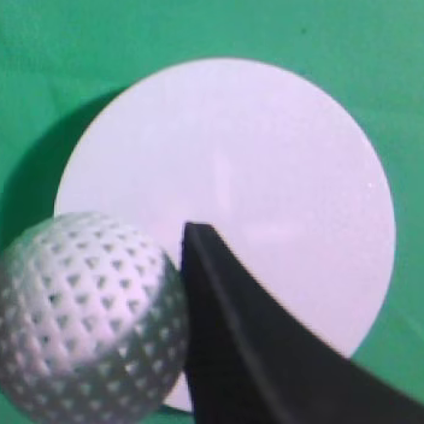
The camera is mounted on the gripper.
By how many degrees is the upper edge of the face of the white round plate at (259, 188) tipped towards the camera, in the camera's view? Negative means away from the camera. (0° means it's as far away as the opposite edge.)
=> 5
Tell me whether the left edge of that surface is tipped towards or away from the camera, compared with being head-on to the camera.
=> Towards the camera
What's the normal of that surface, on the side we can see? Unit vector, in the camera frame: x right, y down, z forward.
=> [0.21, 0.12, -0.97]
